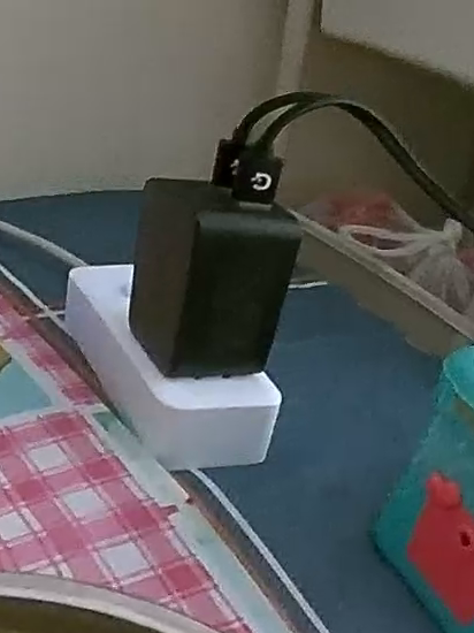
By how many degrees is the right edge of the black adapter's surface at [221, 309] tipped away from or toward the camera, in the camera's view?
23° away
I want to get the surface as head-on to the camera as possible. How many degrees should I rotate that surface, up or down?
turn it 32° up
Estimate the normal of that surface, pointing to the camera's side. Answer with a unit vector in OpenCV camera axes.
x=0.35, y=0.51, z=-0.79
